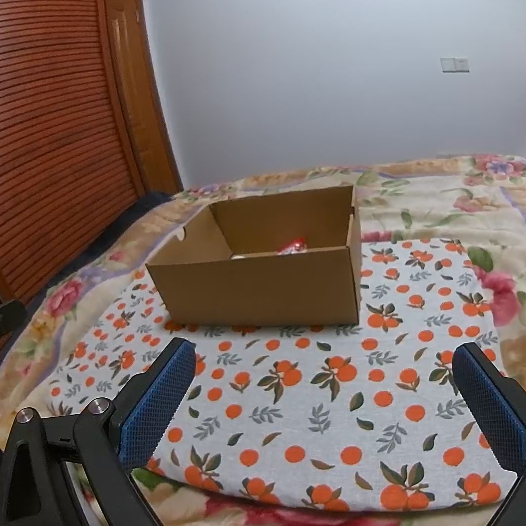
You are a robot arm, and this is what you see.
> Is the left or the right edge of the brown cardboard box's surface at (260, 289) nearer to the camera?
Right.
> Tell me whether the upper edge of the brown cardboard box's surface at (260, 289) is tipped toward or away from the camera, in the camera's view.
Toward.
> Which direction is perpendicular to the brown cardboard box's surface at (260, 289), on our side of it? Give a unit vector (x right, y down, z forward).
x=-0.26, y=0.57, z=-0.78
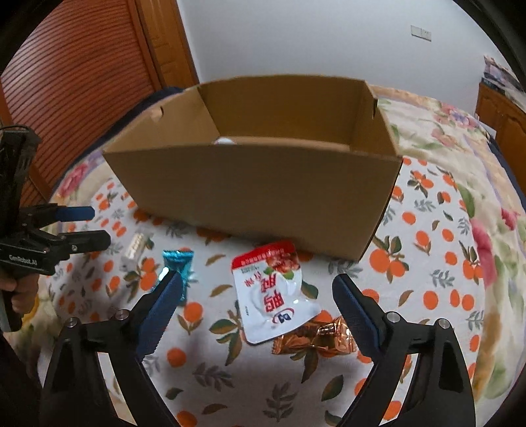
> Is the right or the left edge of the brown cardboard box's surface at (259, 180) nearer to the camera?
Right.
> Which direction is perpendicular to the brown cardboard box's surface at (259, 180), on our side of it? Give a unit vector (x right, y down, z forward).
x=-0.31, y=0.76, z=-0.56
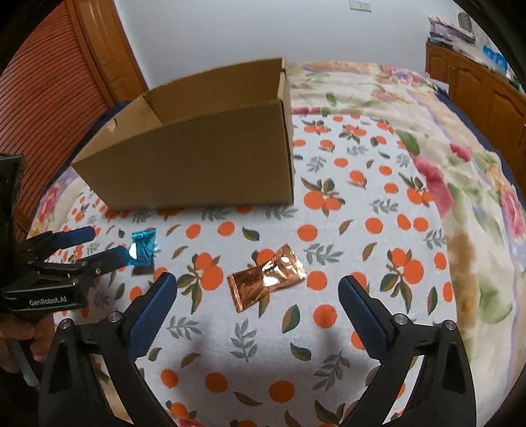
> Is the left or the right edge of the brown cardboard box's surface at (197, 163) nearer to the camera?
Right.
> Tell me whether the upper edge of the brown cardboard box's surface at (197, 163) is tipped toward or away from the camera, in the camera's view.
Toward.
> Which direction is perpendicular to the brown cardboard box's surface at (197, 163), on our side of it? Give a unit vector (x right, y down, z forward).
x=-0.08, y=0.82, z=-0.56
